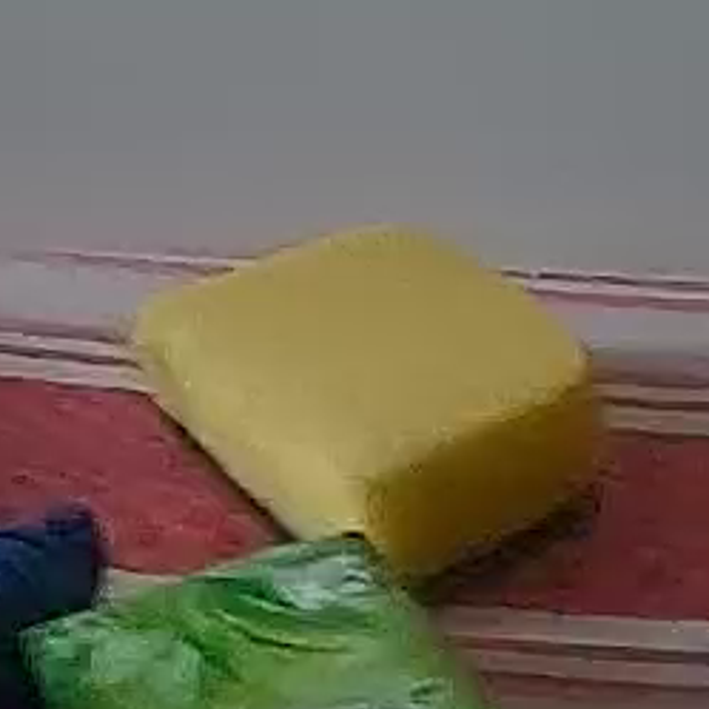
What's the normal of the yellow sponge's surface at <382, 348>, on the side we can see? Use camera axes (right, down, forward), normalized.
(-0.01, -0.85, -0.53)
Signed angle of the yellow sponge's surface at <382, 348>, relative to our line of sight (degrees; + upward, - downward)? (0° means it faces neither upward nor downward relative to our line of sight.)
58
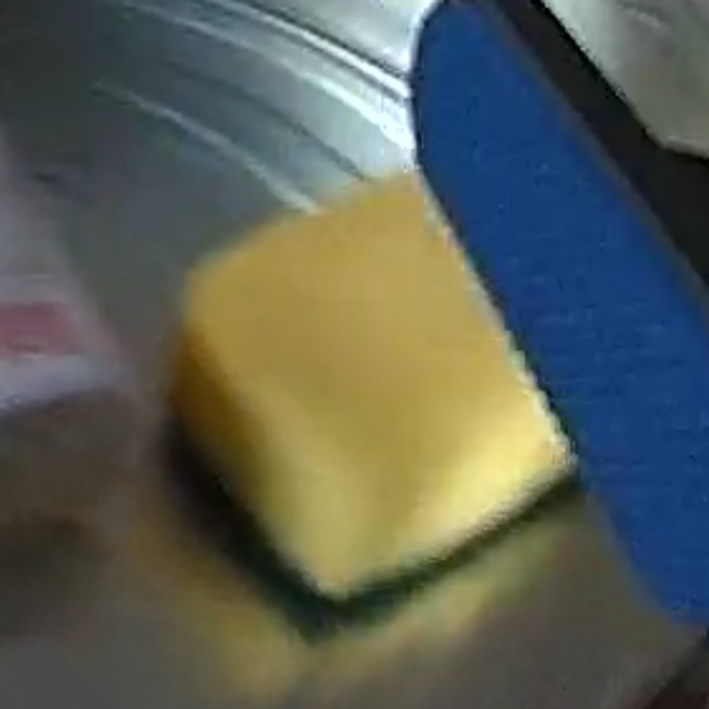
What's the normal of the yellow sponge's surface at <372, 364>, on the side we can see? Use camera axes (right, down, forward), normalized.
(0.10, -0.58, -0.81)
